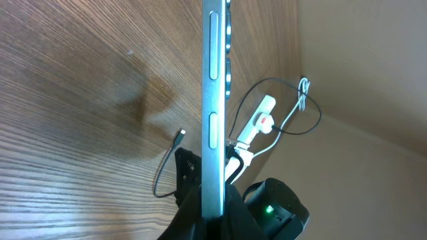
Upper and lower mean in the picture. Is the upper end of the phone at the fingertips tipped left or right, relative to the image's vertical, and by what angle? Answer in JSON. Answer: {"direction": "right", "degrees": 1}
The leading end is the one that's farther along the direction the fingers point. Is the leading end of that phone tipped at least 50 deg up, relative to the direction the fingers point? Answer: Yes.
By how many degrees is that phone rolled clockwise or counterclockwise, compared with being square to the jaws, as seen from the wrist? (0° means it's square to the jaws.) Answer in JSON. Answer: {"direction": "clockwise", "degrees": 1}
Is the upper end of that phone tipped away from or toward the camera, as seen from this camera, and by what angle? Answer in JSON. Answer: {"direction": "toward", "degrees": 1}
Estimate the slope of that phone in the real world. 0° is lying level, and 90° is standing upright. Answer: 23 deg.
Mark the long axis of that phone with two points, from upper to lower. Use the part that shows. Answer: (218, 0) and (212, 220)
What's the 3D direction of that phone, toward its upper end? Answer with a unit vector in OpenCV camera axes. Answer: [0.02, -1.00, -0.06]
